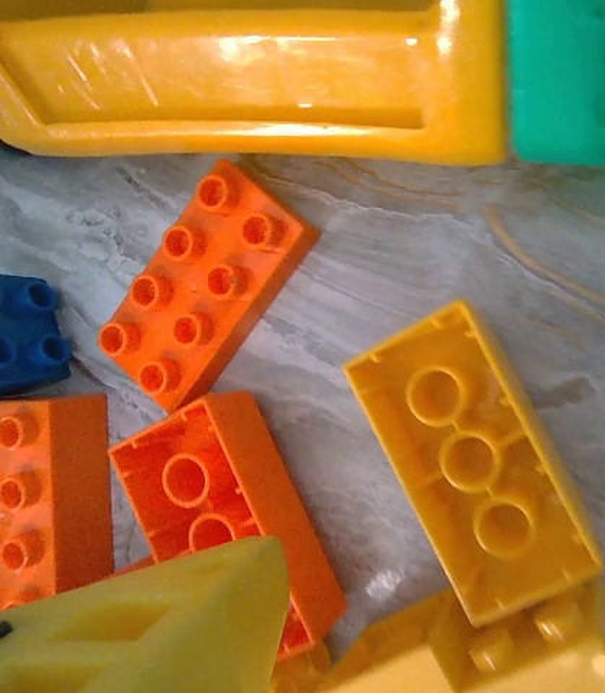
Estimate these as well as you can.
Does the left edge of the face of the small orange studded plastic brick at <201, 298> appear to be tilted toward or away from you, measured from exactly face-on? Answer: away from me
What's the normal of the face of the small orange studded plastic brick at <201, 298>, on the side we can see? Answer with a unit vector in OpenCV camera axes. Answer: [-0.45, 0.02, -0.89]
